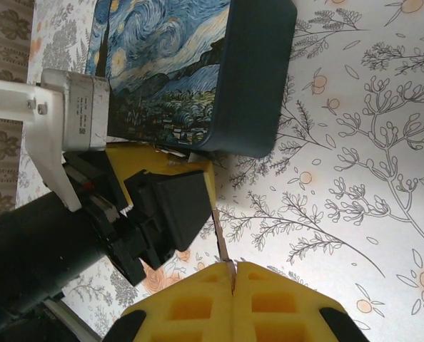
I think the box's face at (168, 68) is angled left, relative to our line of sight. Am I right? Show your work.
Normal (right, down, forward): [-0.66, -0.07, -0.75]
Result: yes

